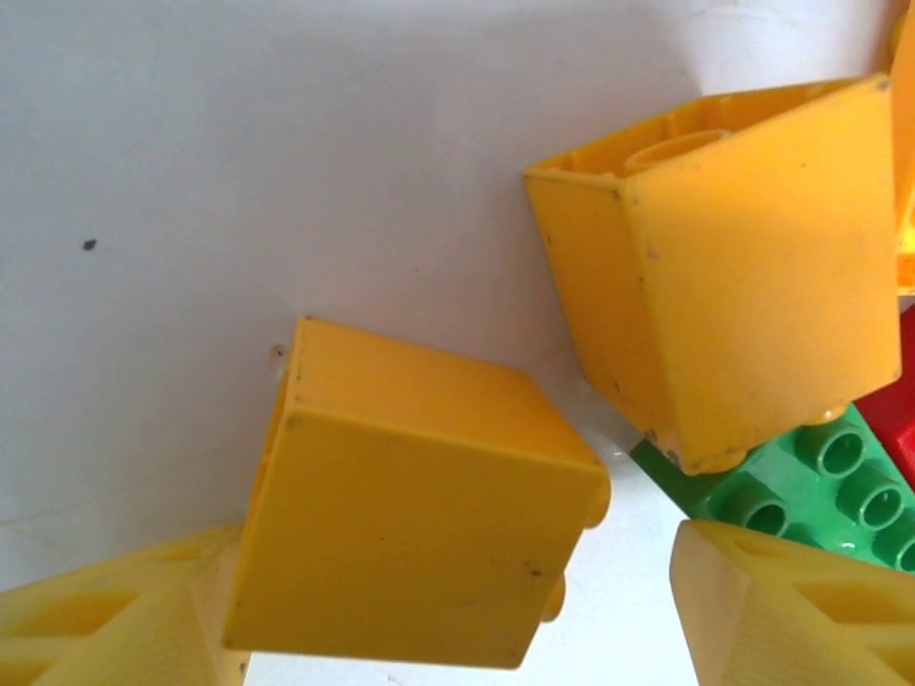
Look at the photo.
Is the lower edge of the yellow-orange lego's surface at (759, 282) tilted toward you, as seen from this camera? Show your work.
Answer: Normal (right, down, forward): [0.18, 0.31, -0.93]
Result: No
